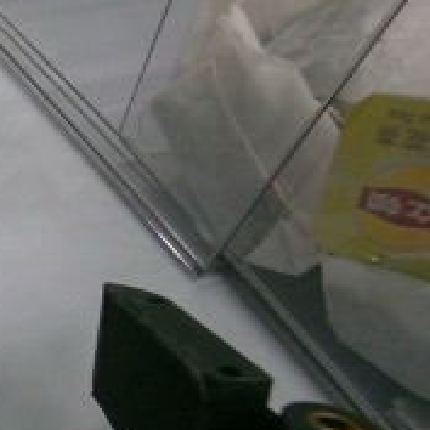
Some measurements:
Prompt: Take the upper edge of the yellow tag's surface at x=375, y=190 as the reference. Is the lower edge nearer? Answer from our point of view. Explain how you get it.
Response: Normal (right, down, forward): x=-0.65, y=0.20, z=-0.73
Result: no

